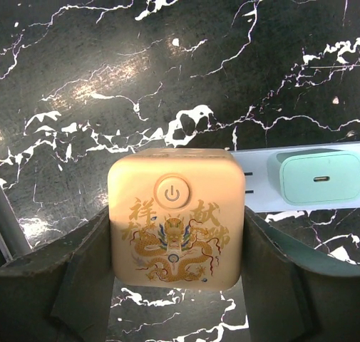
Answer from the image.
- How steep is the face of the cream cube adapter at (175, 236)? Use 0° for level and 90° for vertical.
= 3 degrees.
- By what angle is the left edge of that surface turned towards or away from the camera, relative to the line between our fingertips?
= 6 degrees away from the camera.
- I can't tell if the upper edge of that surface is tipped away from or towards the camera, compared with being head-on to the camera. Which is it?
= Towards the camera.
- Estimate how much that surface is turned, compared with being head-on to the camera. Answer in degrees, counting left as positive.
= 8
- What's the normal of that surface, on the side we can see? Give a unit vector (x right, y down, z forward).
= (-0.11, 0.12, -0.99)
